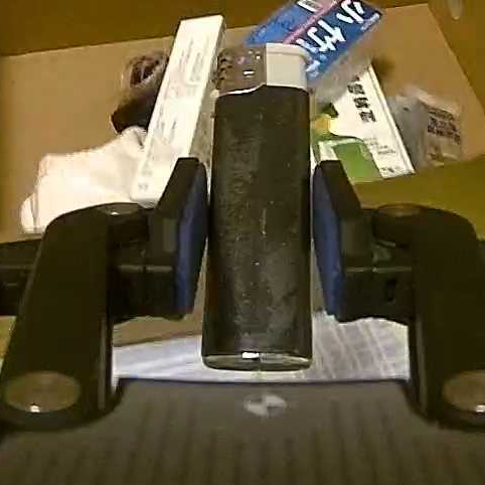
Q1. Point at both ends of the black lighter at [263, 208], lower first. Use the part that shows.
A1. [256, 371] and [269, 43]

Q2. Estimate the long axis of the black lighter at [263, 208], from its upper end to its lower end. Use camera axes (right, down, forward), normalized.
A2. x=-0.05, y=0.83, z=-0.56

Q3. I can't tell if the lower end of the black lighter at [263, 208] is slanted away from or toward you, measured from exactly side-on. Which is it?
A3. toward

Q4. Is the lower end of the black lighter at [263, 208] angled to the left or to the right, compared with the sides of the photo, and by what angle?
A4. left by 2 degrees

